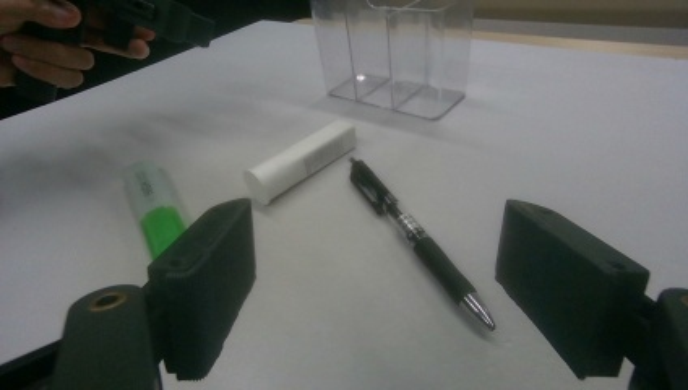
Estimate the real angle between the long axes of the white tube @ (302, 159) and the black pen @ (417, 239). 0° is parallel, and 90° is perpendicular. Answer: 66°
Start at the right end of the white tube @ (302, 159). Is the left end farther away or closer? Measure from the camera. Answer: closer
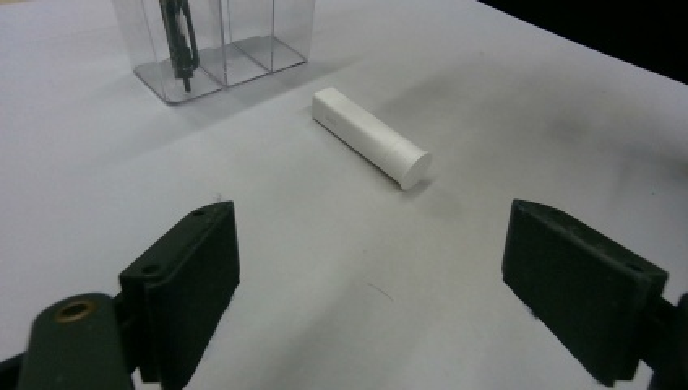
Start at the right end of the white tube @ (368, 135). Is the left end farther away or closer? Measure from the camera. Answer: farther away
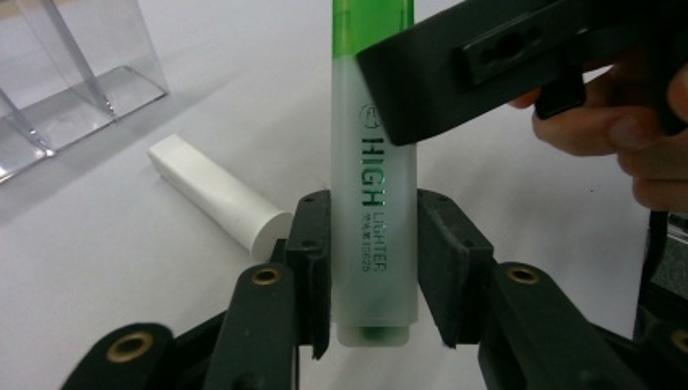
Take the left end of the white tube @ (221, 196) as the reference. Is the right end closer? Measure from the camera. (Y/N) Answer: Y
